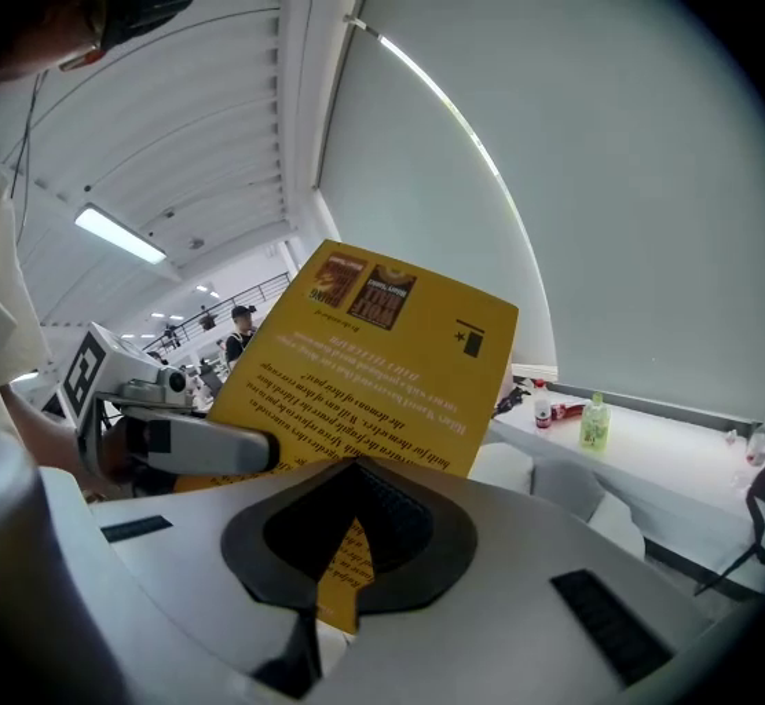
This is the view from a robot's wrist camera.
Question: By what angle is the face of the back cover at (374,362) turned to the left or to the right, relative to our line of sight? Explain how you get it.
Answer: Normal (right, down, forward): [0.00, -0.29, -0.96]
Result: Left by 2°.

